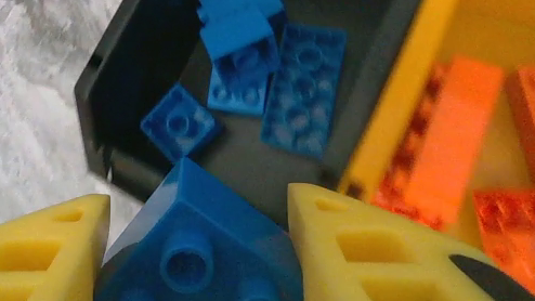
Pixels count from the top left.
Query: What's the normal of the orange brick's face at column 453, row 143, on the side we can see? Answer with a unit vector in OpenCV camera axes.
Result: x=-0.15, y=-0.05, z=-0.99
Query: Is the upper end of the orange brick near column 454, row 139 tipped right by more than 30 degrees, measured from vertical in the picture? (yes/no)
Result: no
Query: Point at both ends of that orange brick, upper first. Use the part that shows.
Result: column 481, row 62 and column 426, row 215
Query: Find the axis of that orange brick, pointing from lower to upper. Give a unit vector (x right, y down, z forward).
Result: x=0.40, y=-0.91, z=-0.01
